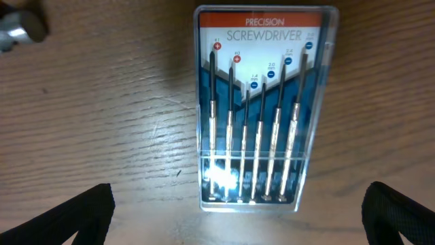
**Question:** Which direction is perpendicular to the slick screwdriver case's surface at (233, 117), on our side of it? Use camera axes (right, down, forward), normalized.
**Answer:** (-0.01, 0.35, -0.94)

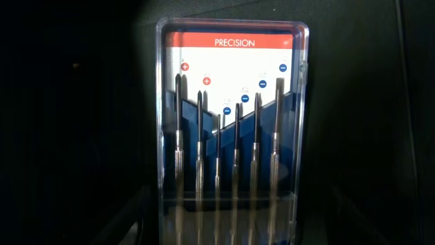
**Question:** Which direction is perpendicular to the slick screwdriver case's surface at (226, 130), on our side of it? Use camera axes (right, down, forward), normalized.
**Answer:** (0.05, 0.12, -0.99)

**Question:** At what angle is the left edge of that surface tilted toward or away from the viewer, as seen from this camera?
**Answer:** toward the viewer by 5 deg

